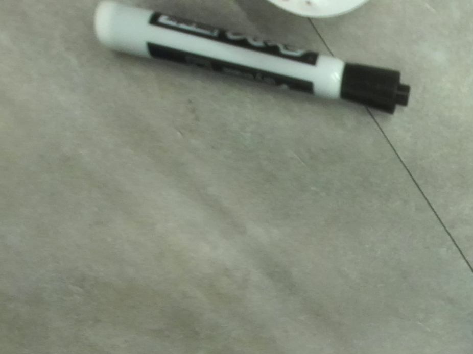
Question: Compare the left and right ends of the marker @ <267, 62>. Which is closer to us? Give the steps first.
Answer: Ends: right <408, 94>; left <94, 22>
Axis, left to right (right, down, forward): (0.95, 0.17, -0.28)
Result: right

